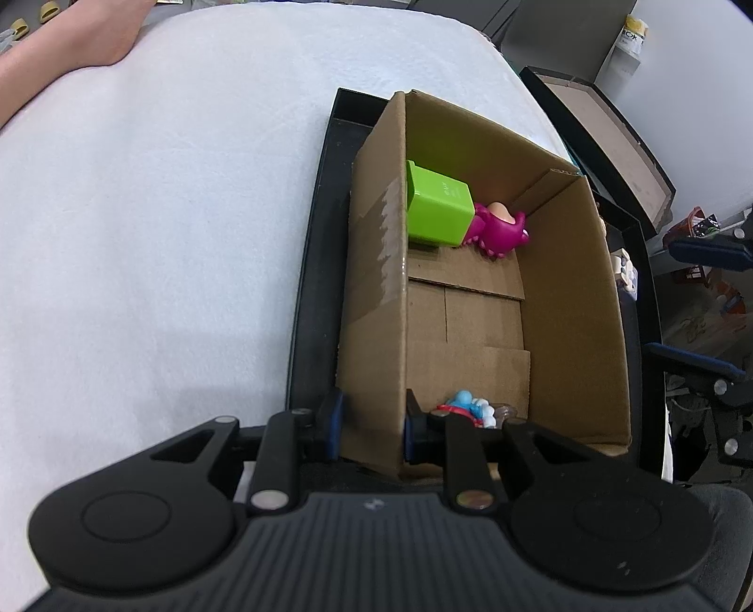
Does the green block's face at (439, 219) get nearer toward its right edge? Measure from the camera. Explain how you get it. Normal (right, down, forward): x=0.26, y=0.66, z=-0.70
Result: no
